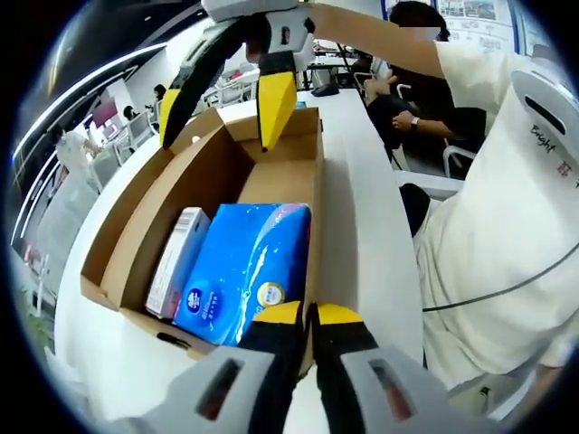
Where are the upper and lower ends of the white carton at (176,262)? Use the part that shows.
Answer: (201,208) and (158,317)
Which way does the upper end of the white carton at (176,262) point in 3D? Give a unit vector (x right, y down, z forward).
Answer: x=0.17, y=-0.79, z=0.59
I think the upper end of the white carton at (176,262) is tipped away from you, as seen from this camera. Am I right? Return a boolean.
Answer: True
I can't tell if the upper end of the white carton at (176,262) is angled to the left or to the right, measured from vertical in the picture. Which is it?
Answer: Right.
